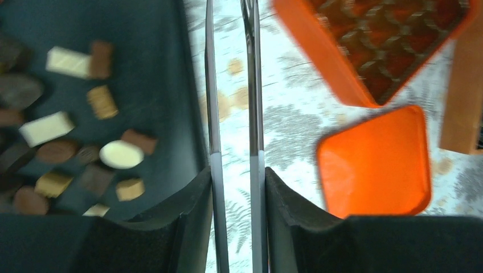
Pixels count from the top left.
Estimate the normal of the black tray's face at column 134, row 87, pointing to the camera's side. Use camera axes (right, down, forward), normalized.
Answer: x=0.24, y=0.19, z=-0.95
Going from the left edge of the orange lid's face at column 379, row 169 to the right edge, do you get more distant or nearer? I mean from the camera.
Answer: More distant.
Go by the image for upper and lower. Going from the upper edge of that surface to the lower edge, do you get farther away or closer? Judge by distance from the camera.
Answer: Farther away.
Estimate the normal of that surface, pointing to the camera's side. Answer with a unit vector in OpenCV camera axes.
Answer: x=0.26, y=0.18, z=-0.95
